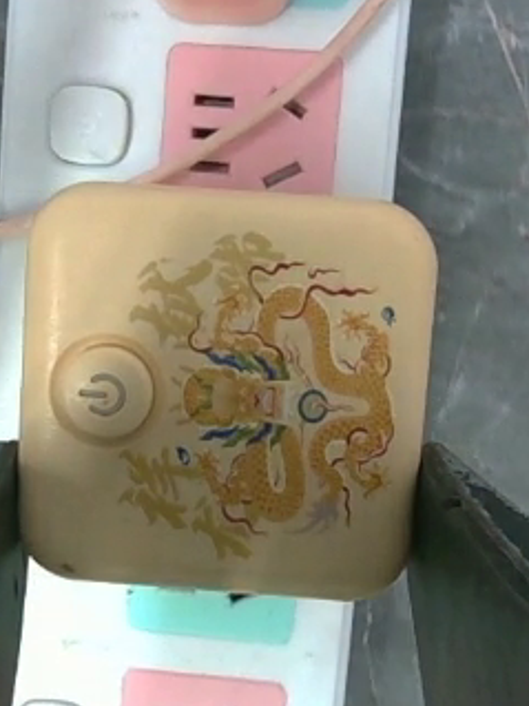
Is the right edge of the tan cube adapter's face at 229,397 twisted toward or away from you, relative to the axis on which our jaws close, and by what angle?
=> Toward me by 1 deg.
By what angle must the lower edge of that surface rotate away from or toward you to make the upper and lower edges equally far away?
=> Turn it toward me by 6 deg.
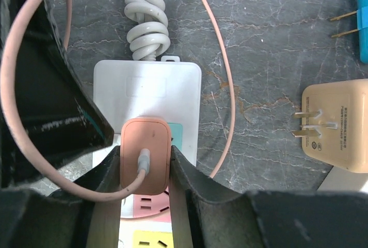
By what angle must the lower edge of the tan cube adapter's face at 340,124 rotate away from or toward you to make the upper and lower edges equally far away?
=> Turn it toward me by 3 deg.
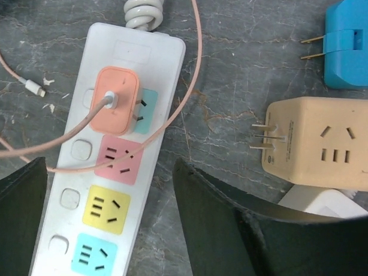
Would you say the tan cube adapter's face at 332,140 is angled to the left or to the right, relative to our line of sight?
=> To the right.
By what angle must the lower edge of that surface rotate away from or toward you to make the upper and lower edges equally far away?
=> Turn it toward me by 3 deg.
